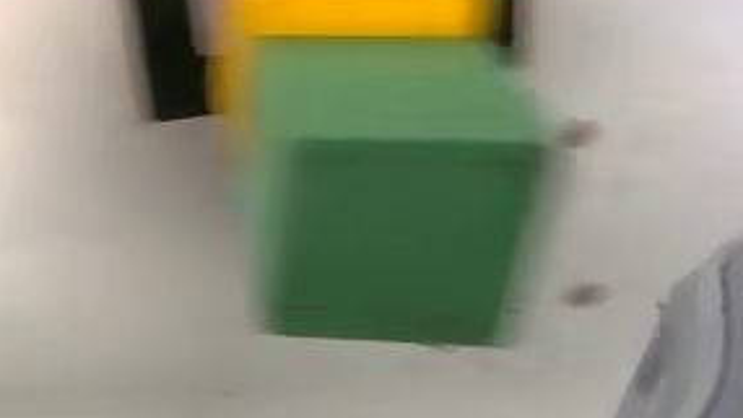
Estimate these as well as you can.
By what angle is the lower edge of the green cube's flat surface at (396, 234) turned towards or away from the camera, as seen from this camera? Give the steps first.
Normal (right, down, forward): [0.17, 0.50, -0.85]
Result: away by 32°

